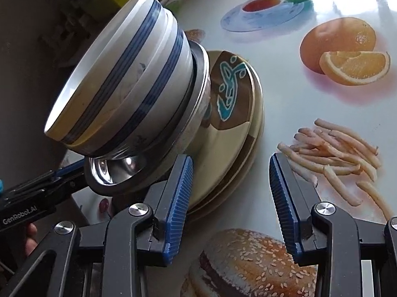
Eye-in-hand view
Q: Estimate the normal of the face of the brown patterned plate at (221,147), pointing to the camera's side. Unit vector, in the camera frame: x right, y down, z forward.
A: x=-0.60, y=-0.48, z=-0.64
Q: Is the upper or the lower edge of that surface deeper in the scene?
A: upper
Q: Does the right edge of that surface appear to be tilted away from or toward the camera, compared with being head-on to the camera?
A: toward
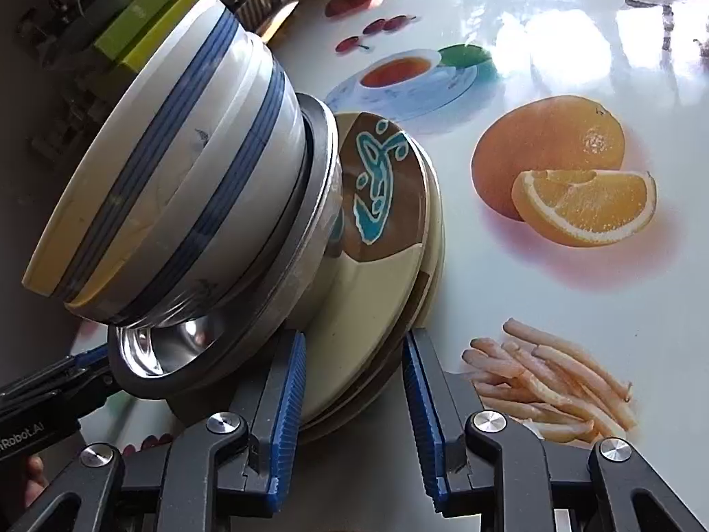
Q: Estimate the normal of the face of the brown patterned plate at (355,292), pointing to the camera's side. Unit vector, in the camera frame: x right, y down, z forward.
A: x=-0.52, y=-0.38, z=-0.76
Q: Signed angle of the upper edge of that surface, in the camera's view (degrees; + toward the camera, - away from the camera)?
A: -23
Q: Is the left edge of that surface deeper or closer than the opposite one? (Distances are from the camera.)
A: deeper
